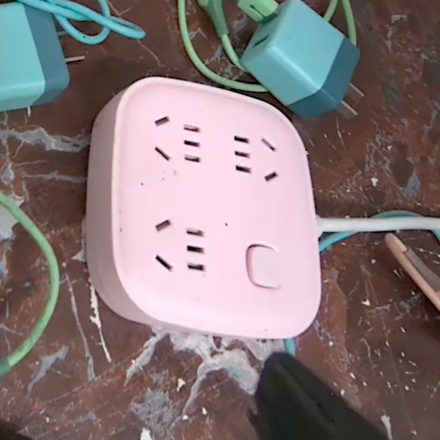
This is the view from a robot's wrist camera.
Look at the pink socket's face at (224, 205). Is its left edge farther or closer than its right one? closer
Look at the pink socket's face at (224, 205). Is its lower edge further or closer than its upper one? closer
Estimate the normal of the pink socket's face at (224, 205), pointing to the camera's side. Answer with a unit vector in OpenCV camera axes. (0.58, -0.18, -0.79)
